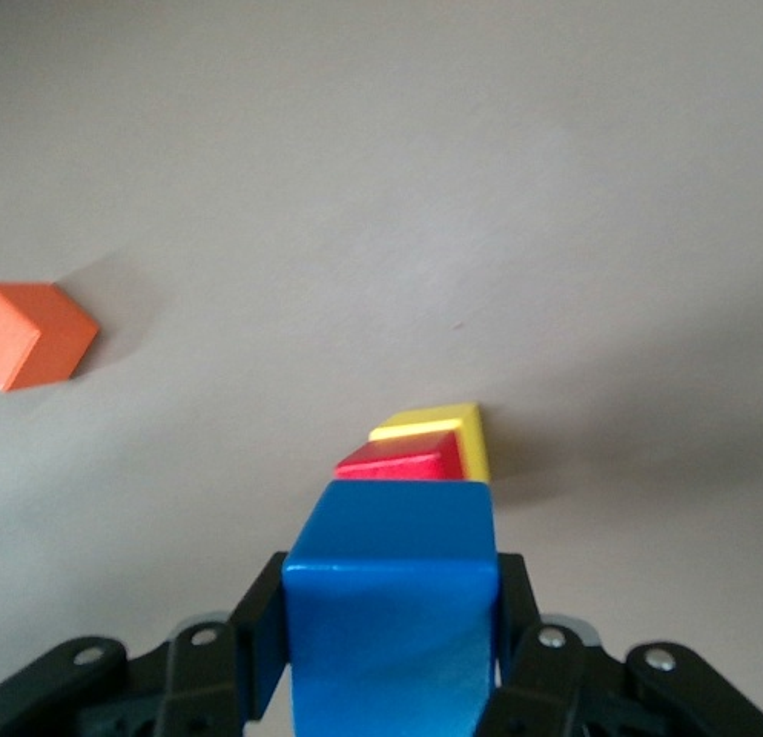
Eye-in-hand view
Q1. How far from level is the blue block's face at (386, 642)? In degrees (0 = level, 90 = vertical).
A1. 14 deg

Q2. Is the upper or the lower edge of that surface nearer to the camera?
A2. The upper edge

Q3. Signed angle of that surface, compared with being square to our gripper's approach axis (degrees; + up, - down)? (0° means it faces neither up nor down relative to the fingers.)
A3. -5

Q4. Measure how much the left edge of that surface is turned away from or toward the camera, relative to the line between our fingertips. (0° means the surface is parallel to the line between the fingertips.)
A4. 0 deg

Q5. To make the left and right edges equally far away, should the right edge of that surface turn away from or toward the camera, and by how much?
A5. Turn it 4 deg away from the camera

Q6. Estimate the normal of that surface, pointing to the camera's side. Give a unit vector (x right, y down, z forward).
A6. [-0.08, 0.20, -0.98]

